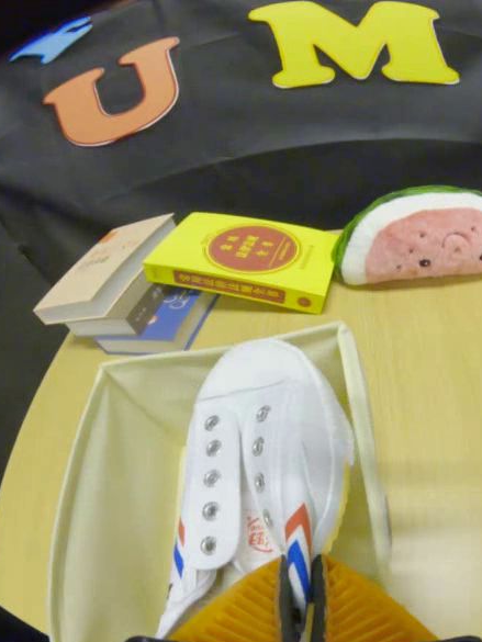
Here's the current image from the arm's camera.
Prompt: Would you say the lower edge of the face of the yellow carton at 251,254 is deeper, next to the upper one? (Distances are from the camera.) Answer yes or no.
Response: No

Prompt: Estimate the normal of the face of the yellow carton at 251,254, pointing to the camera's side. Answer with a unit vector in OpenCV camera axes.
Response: x=-0.02, y=-0.64, z=-0.77

